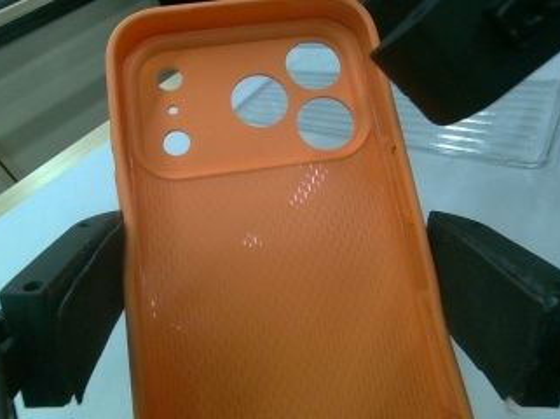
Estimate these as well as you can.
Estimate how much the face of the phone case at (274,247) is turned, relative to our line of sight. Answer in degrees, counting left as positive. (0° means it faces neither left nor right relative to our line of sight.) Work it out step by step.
Normal (right, down, forward): [0.15, -0.22, -0.97]
Result: -8
